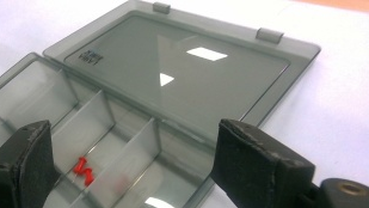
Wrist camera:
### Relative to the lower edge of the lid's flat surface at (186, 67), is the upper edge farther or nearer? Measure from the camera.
Farther.

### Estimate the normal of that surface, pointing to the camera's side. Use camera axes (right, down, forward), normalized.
(-0.04, -0.65, -0.76)

